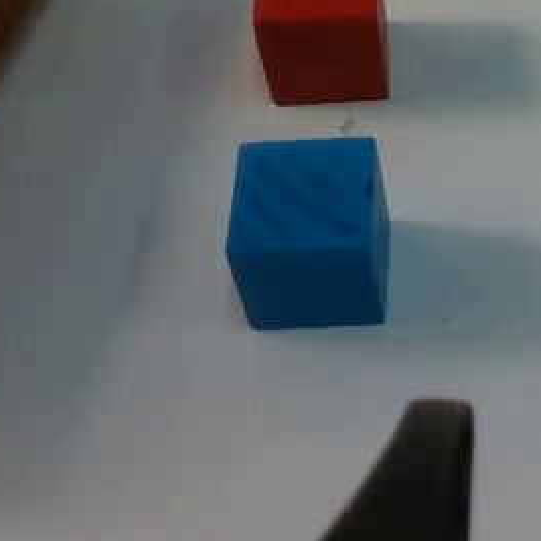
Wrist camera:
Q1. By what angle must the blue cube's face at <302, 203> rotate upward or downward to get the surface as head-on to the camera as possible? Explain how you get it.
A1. Normal (right, down, forward): [-0.16, -0.58, -0.80]
Result: turn it 39° downward

